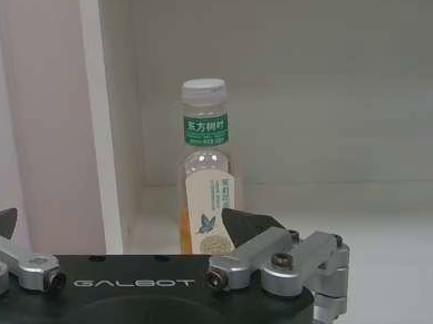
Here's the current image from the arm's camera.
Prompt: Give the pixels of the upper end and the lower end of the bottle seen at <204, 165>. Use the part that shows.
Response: <205, 79> and <202, 254>

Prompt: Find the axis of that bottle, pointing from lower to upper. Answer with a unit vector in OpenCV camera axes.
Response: x=0.03, y=-0.98, z=-0.17

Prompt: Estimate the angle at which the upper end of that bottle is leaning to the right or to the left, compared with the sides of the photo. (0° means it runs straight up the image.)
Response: 1 degree right

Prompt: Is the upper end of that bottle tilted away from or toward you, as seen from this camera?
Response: toward

